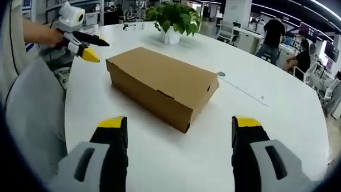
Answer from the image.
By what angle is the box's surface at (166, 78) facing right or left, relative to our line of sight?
right by 5°
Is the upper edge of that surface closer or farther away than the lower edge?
farther away
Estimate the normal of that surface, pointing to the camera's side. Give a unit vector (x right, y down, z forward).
x=0.06, y=-0.73, z=-0.68
